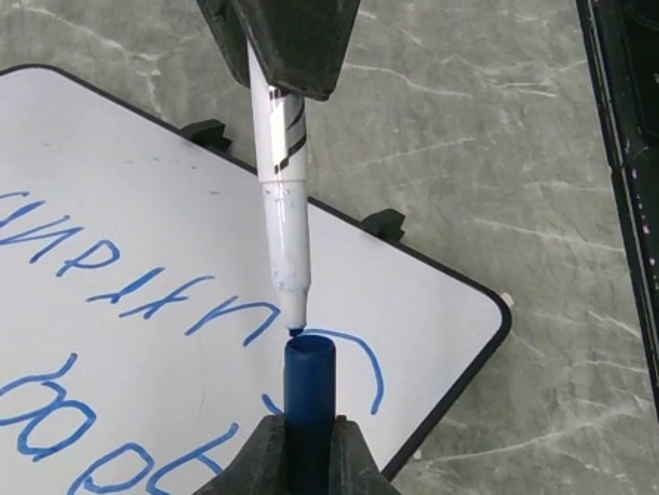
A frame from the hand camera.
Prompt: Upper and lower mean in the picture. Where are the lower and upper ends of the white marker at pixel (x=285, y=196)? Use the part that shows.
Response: (x=298, y=333) and (x=270, y=45)

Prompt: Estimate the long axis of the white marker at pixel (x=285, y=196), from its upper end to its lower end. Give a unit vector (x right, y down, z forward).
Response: (0.08, 0.99, 0.15)

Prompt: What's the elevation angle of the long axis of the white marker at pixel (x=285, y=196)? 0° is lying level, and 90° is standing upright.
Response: 35 degrees

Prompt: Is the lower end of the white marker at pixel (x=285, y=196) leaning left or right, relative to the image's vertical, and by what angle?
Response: right by 5 degrees

